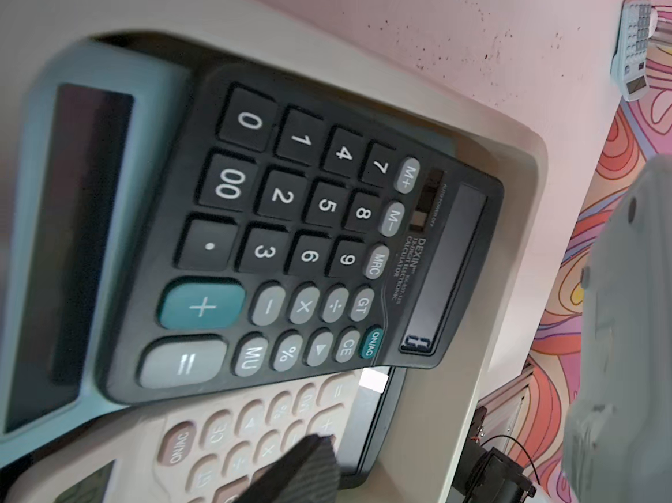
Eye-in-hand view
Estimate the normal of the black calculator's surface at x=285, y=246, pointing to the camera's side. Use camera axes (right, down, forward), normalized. x=0.45, y=0.38, z=-0.81
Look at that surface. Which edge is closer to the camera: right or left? the left edge
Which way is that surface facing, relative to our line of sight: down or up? down
